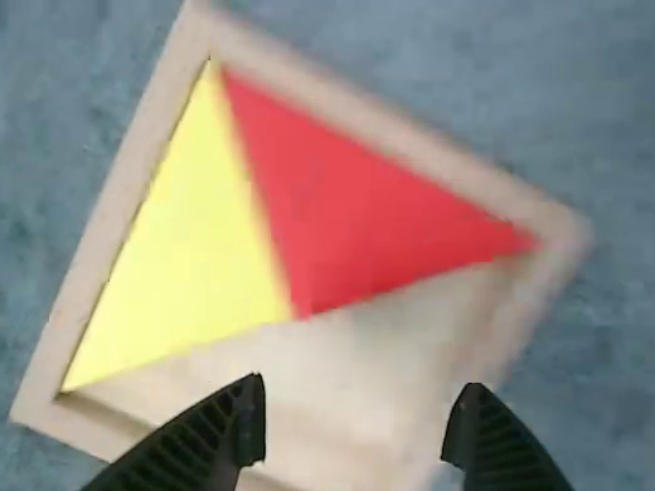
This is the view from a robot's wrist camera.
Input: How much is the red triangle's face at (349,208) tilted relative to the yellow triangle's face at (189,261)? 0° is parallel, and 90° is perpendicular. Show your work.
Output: Normal (right, down, forward): x=0.03, y=0.11, z=-0.99
Other normal: x=0.03, y=0.13, z=-0.99
Result: 1 degree.
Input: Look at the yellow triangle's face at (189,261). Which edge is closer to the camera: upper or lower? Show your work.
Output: Normal (right, down, forward): x=0.03, y=0.13, z=-0.99
Result: Upper.
